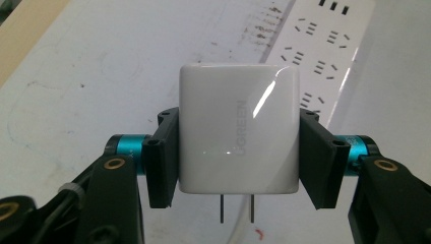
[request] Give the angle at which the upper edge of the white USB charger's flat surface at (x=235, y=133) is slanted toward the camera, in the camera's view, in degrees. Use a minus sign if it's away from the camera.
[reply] 3
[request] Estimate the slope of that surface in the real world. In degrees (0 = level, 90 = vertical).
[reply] 17 degrees.
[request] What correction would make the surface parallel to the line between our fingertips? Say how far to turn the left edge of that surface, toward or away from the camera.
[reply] Turn it toward the camera by 1 degree.
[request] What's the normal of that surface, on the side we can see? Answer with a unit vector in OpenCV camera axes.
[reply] x=-0.02, y=-0.01, z=-1.00
